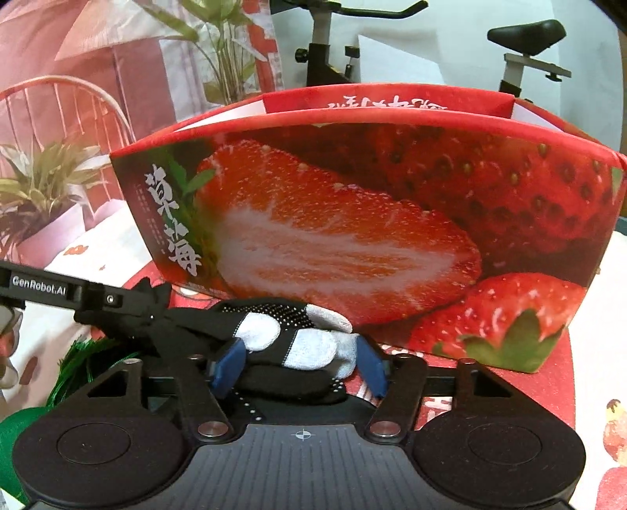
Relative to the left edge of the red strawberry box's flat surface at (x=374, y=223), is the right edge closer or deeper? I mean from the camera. closer
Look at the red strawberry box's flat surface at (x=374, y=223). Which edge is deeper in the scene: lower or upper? lower
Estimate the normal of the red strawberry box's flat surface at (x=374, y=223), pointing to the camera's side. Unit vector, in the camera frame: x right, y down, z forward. x=-0.42, y=0.57, z=-0.71
